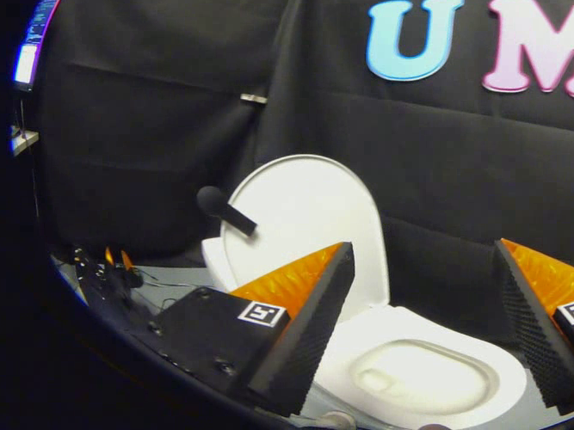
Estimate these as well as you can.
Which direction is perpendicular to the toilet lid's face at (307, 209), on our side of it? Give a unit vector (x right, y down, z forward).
x=0.55, y=0.09, z=-0.83
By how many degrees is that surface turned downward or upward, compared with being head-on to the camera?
Down by 5 degrees.
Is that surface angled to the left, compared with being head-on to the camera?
No.
